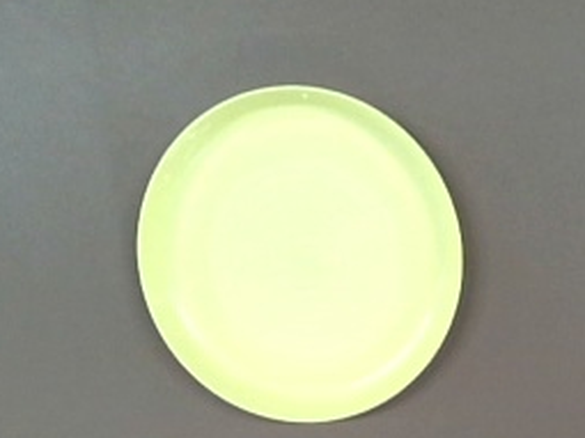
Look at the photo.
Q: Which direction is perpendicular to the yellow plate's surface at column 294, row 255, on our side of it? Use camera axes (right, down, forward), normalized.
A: x=-0.14, y=0.03, z=-0.99
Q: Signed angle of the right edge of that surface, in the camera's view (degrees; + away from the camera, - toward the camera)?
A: -8
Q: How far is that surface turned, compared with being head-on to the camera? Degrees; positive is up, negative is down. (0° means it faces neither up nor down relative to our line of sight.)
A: -4
